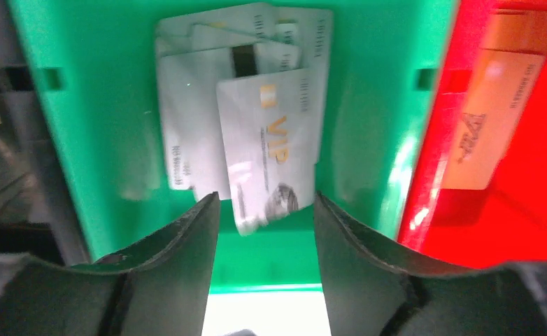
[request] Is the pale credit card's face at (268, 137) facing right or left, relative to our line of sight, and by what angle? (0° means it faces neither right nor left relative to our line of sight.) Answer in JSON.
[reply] {"direction": "right", "degrees": 4}
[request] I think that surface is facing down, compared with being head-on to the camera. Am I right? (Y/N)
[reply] Y
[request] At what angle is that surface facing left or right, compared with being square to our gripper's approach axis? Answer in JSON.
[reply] {"direction": "right", "degrees": 4}
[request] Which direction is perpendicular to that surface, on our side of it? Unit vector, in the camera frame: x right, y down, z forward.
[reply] (0.08, 0.49, -0.87)
